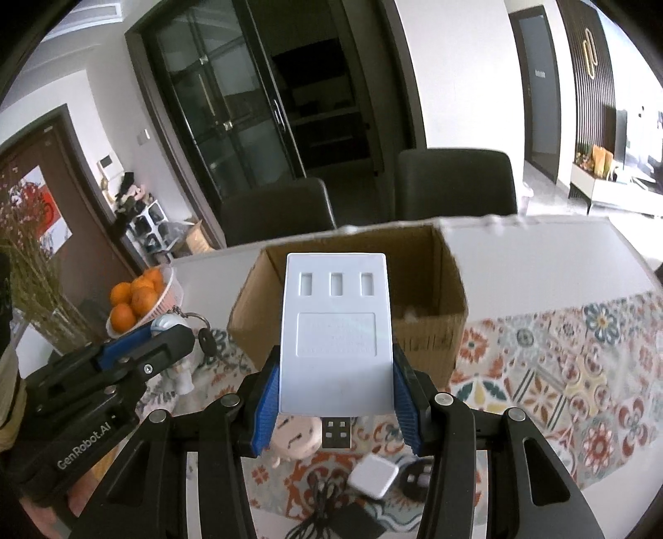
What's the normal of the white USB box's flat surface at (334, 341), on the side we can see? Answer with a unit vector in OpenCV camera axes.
[-0.04, -0.41, -0.91]
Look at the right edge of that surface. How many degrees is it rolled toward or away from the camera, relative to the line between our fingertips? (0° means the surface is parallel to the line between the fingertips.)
2° toward
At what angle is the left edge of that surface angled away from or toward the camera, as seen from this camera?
2° away
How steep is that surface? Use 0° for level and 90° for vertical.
28°
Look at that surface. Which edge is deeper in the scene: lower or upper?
Upper
